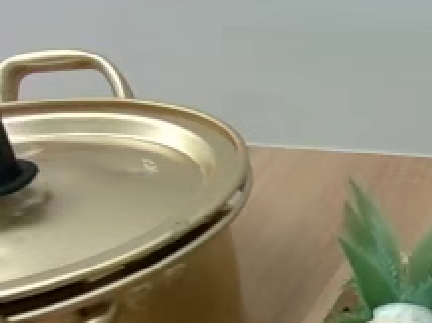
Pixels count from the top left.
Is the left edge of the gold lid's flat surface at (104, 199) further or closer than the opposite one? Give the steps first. Normal (right, down, forward): (-0.11, -0.90, -0.41)
Result: Further
